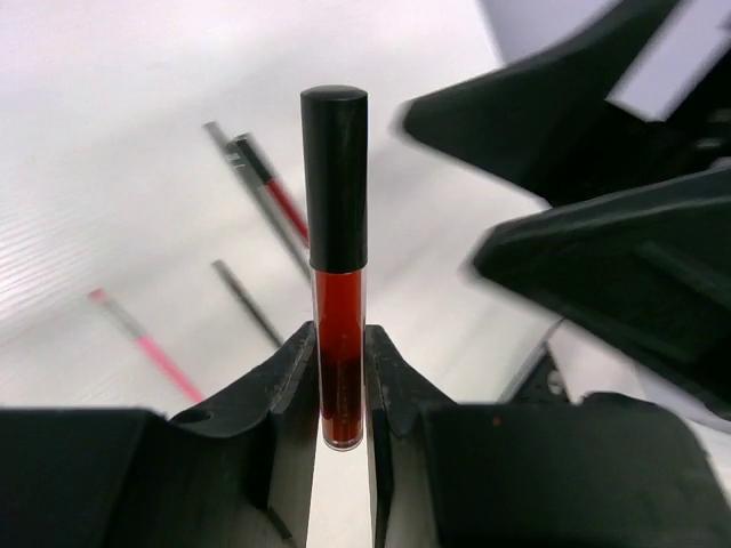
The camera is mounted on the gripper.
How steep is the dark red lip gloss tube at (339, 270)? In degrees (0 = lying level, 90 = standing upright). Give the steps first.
Ends: upper (335, 86); lower (342, 450)
Axis, lower to upper (right, down, forward): x=0.02, y=-0.85, z=-0.53
Up: x=0.62, y=-0.07, z=-0.78
Result: 29°
